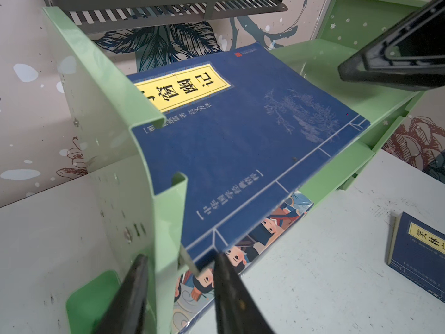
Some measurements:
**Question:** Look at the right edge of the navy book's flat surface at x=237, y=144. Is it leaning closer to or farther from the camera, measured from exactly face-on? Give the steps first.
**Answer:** Normal (right, down, forward): x=0.26, y=-0.58, z=-0.77
Result: farther

